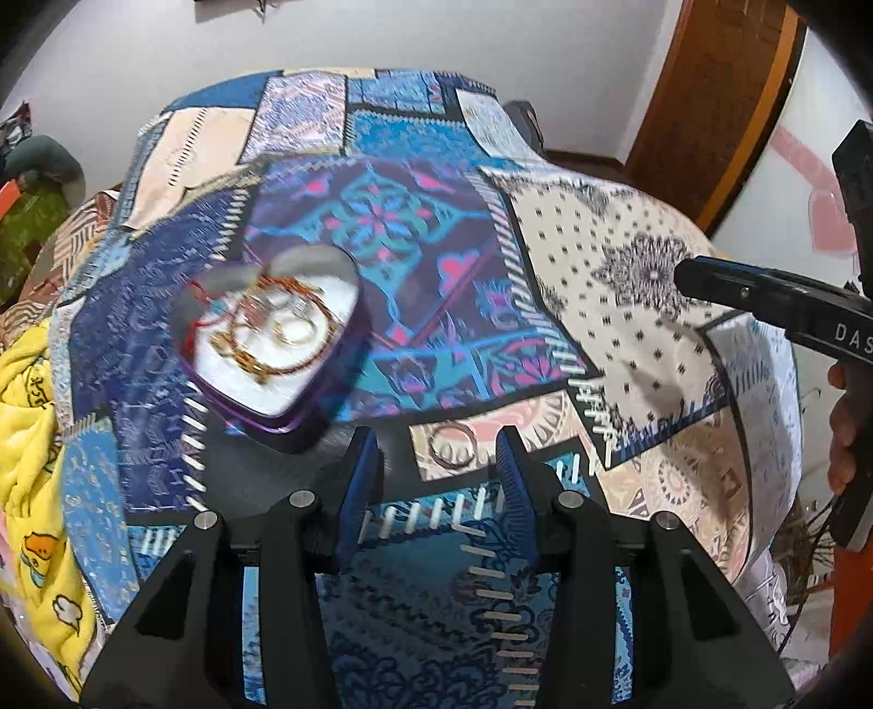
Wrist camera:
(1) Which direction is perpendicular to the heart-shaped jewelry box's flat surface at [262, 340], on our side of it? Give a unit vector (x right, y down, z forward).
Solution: [0.11, -0.63, -0.77]
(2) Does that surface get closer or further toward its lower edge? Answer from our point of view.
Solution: Closer.
